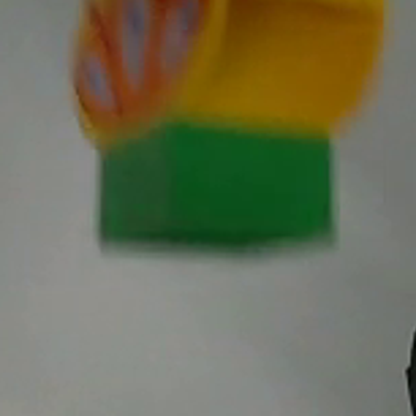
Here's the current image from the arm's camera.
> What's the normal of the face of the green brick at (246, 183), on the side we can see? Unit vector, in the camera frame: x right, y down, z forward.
[0.40, -0.13, -0.91]
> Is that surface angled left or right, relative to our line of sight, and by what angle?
right by 26°
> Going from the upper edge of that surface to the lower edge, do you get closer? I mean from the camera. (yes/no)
yes
